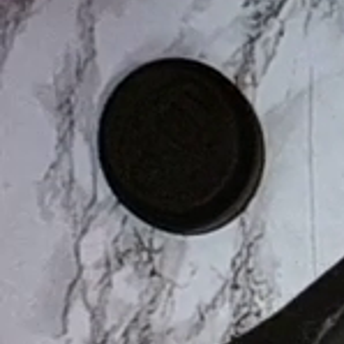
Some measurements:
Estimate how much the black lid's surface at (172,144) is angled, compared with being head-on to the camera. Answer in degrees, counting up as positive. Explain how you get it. Normal (right, down, forward): (-0.27, -0.14, -0.95)
Result: 10
